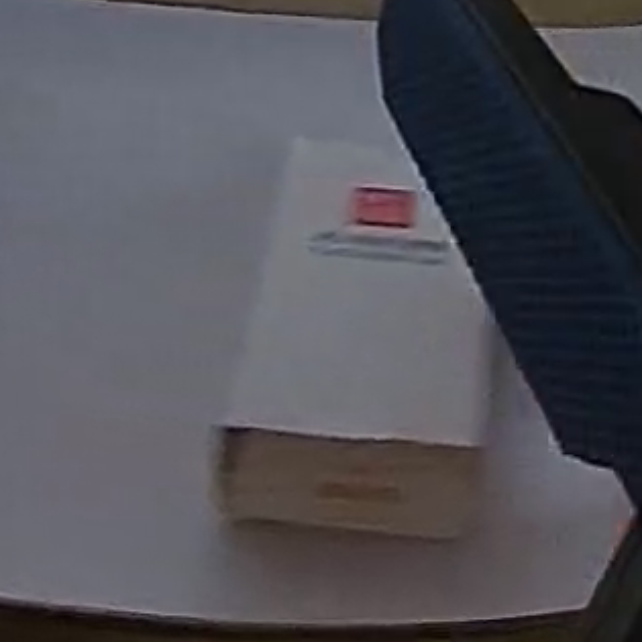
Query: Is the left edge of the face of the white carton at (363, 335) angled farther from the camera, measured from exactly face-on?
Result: No.
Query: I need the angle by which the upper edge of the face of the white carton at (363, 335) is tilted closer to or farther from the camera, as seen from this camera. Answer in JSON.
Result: {"direction": "farther", "degrees": 43}
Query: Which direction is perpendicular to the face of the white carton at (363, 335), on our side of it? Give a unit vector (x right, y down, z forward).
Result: [0.14, -0.69, -0.71]
